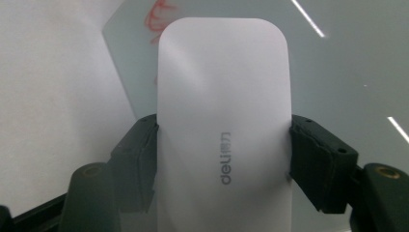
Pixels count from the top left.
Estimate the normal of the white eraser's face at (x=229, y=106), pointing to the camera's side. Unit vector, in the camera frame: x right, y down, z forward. x=0.04, y=-0.21, z=-0.98
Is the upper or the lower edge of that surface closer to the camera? lower
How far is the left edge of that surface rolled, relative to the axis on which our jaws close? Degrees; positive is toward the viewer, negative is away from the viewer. 2
